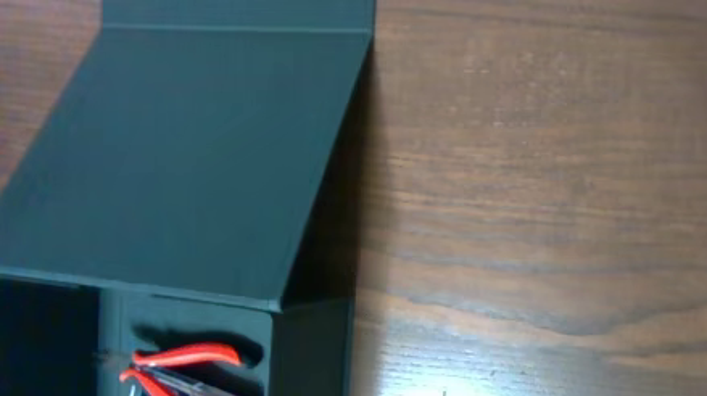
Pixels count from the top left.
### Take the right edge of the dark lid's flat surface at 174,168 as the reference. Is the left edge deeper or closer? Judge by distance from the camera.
deeper

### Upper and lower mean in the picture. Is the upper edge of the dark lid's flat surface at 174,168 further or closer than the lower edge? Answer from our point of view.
further

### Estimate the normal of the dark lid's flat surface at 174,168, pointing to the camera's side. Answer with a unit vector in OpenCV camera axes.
[-0.36, -0.52, -0.77]

